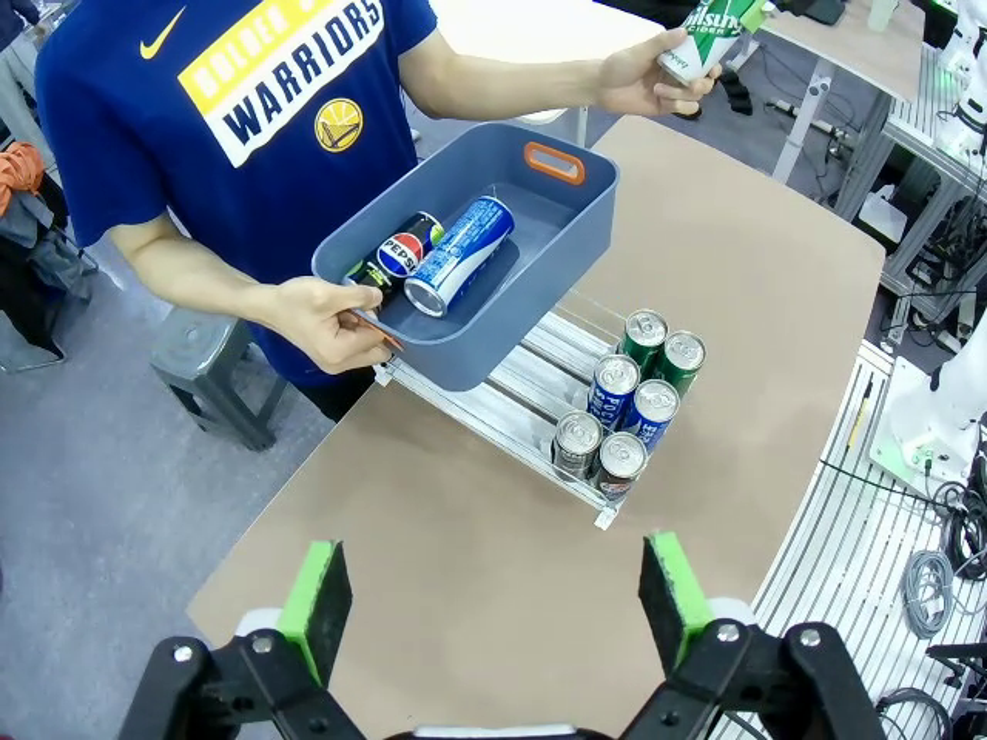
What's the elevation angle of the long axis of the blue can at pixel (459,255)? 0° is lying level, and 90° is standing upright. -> 1 degree
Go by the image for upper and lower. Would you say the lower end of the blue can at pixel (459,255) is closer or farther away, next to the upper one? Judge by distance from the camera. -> closer
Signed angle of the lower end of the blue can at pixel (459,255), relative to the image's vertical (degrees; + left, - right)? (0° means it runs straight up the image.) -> 40
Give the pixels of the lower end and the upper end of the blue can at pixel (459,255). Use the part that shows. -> (416,307) and (503,203)
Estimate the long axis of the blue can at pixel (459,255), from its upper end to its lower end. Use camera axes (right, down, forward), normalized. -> [-0.54, 0.77, -0.34]
